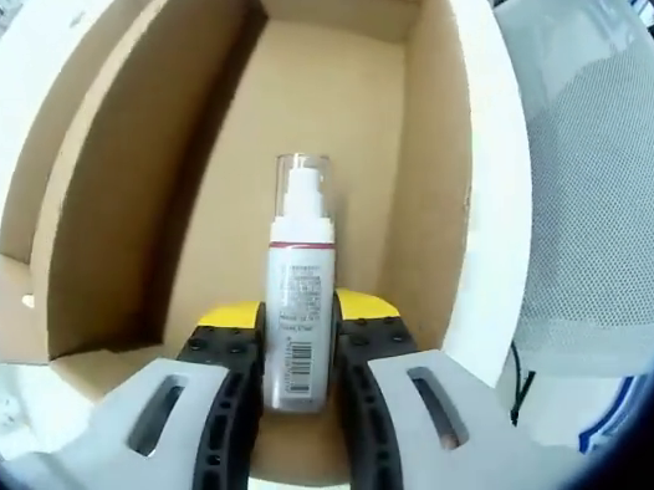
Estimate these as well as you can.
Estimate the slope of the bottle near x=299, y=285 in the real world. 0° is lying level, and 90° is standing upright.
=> 6°.
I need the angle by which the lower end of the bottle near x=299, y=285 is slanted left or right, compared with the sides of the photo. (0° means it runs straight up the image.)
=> Left by 1°.
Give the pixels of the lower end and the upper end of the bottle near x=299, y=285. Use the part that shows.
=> x=295, y=412 and x=301, y=155
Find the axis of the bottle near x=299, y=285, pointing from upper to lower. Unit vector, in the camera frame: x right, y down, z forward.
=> [0.01, 0.99, -0.12]
